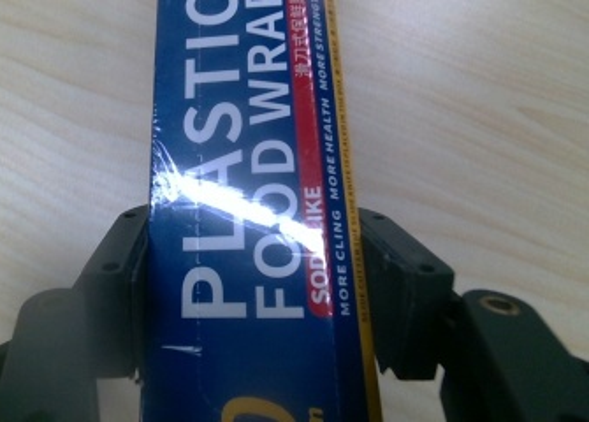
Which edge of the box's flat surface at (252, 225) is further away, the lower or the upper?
the upper edge
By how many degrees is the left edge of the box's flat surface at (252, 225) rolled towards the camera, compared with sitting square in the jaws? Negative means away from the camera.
-6
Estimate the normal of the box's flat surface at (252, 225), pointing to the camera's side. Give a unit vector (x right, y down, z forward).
[0.10, -0.28, -0.95]
